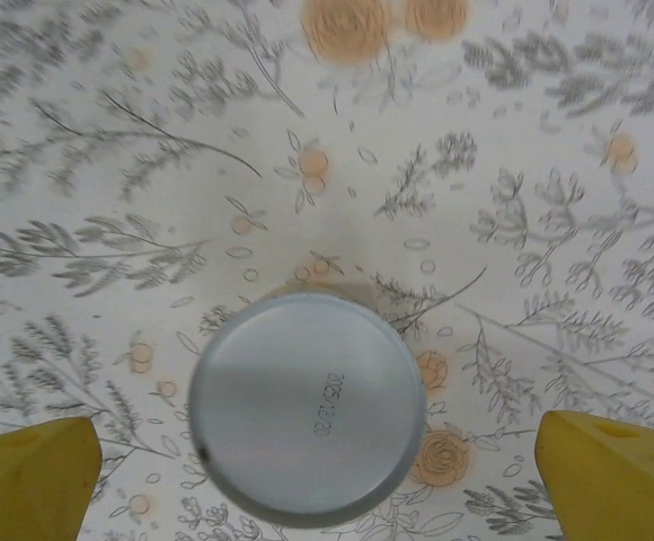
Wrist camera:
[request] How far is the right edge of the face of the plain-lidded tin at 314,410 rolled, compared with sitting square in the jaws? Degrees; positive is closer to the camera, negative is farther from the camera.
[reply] -2
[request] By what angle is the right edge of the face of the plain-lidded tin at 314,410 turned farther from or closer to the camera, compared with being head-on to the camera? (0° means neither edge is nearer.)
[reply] Farther by 2°
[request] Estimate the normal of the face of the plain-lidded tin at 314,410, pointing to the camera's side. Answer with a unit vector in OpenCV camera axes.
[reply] [0.07, -0.02, -1.00]
